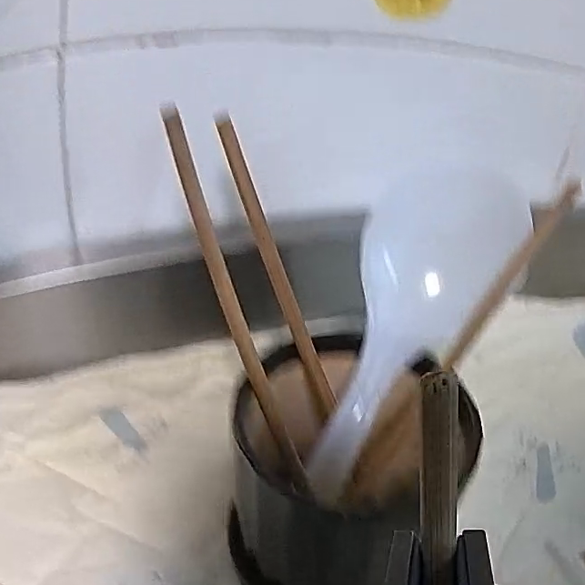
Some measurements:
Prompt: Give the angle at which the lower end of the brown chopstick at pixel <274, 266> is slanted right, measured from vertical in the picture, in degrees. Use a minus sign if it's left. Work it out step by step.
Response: Ends: lower <333, 418>; upper <221, 113>
Result: 20

